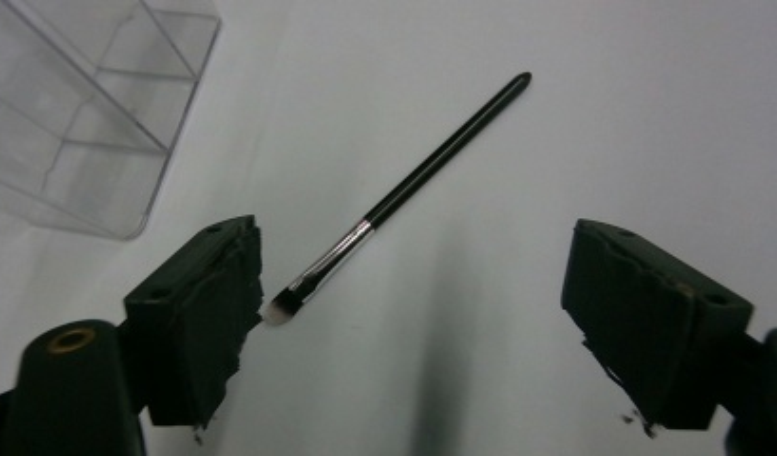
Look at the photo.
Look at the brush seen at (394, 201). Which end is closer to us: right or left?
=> Left
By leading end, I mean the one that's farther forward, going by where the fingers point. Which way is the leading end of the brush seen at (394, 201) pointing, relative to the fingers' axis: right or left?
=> Right
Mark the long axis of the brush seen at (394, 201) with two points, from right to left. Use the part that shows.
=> (529, 73) and (267, 321)
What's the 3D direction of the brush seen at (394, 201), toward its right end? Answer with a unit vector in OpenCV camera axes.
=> (0.71, -0.68, 0.19)
